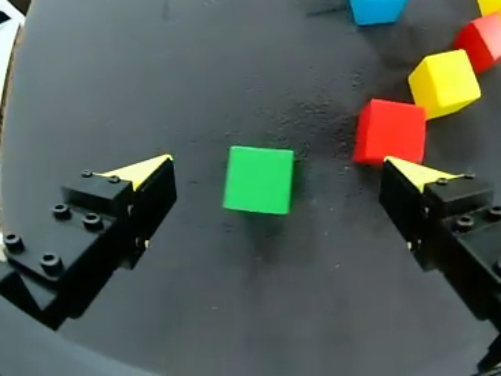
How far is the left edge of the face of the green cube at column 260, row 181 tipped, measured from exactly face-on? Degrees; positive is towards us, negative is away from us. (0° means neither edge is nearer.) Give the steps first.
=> Normal (right, down, forward): x=-0.14, y=0.02, z=-0.99
Result: -6
